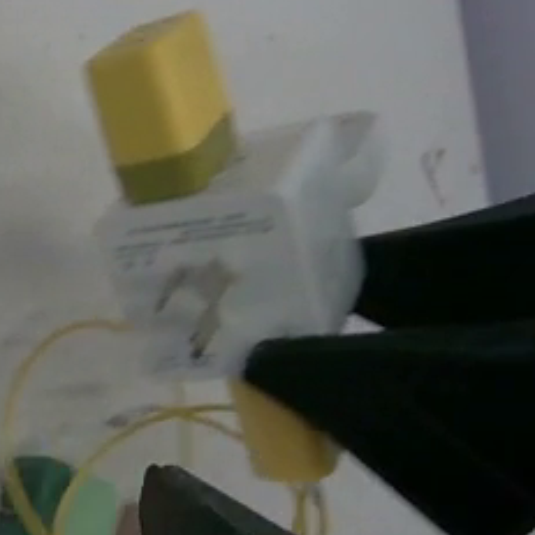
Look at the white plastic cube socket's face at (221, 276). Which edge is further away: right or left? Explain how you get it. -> Normal (right, down, forward): [-0.19, 0.39, -0.90]
Result: Left
